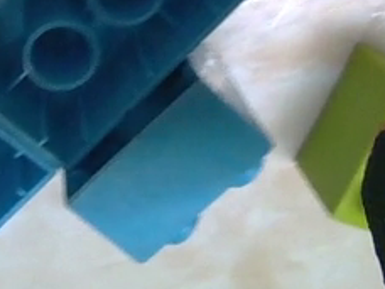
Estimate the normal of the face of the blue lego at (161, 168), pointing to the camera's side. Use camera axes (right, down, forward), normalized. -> [0.32, 0.56, -0.77]
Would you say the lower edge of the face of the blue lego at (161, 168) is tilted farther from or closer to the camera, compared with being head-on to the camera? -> farther from the camera
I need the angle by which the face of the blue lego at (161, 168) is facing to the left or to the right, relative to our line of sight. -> 20 degrees to the right
